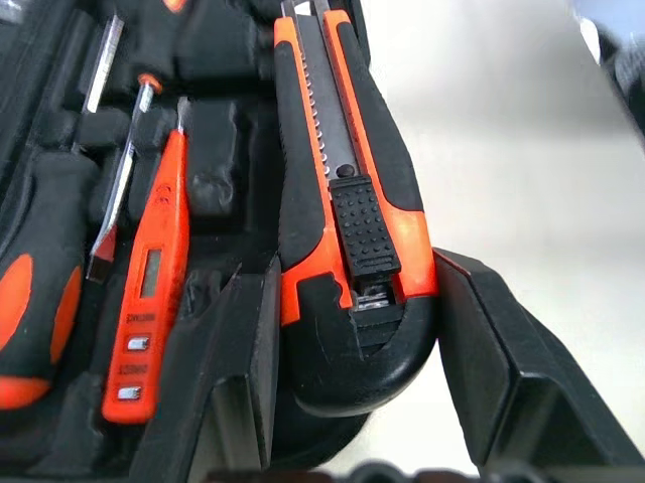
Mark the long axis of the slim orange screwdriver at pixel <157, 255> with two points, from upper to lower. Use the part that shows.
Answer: <188, 98> and <126, 423>
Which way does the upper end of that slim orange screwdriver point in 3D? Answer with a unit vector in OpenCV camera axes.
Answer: (-0.02, -0.88, 0.47)
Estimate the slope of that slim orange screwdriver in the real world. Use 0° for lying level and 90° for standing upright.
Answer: 1 degree
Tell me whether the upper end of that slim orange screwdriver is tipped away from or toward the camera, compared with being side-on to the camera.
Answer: away
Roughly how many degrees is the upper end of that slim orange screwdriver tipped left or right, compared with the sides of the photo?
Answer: 11 degrees right
